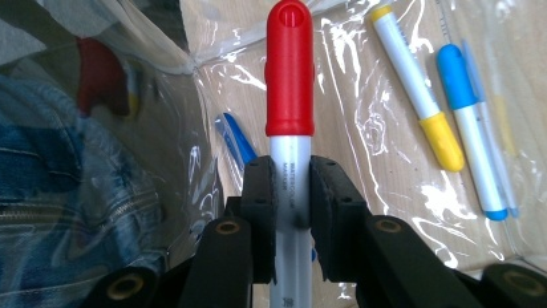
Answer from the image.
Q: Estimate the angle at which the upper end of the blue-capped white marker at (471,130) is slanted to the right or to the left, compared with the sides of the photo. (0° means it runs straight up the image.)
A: left by 17 degrees
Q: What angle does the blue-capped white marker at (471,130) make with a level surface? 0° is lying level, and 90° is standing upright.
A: 0 degrees
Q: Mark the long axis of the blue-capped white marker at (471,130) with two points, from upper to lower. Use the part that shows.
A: (445,45) and (499,220)
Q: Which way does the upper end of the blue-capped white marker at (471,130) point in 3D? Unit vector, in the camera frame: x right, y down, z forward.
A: x=-0.32, y=-0.95, z=-0.04
